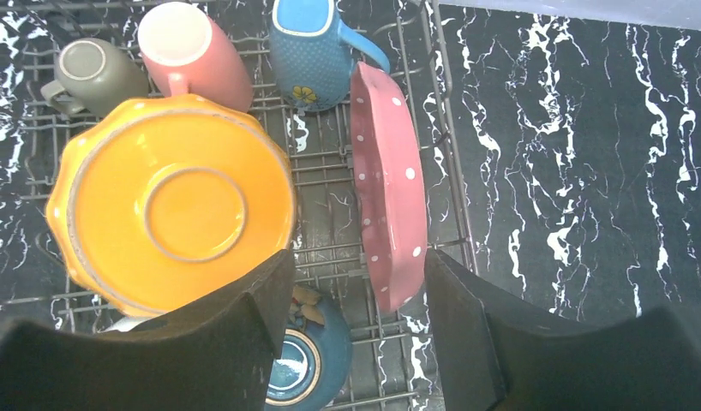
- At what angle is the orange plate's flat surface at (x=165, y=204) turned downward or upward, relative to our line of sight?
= 7 degrees down.
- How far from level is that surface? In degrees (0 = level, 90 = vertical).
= 34 degrees.
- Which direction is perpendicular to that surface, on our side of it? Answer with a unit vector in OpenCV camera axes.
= x=0.55, y=0.12, z=-0.83
